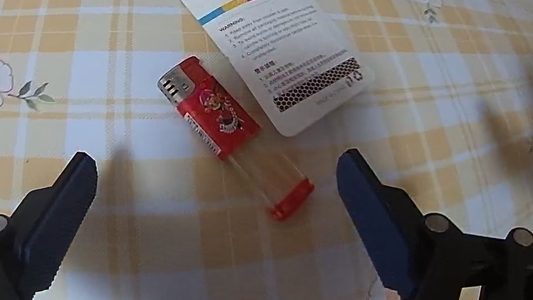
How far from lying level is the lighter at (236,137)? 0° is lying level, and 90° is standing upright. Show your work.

Ends: lower (302,205); upper (171,68)
Axis, upper to lower (right, down, forward): [0.69, 0.72, 0.08]
Up: [0.30, -0.30, -0.91]
Result: 5 degrees

